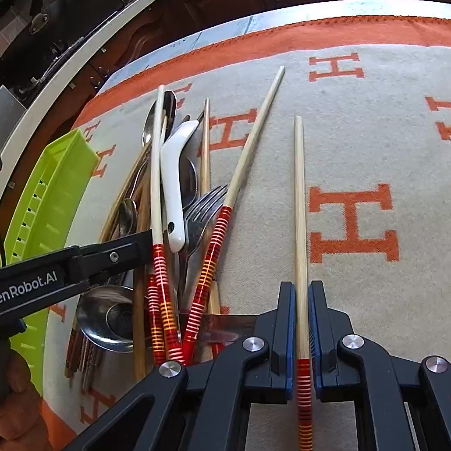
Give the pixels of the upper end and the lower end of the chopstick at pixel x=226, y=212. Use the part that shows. x=283, y=66 and x=185, y=363
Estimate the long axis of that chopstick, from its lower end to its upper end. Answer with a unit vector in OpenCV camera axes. (0.28, -0.88, 0.39)
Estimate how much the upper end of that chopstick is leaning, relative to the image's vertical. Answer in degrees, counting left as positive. -18
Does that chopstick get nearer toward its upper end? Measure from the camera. nope
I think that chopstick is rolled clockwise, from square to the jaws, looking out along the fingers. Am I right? yep
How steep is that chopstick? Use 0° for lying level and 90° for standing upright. 4°
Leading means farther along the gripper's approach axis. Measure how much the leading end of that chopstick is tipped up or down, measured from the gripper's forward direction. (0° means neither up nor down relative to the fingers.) up by 48°
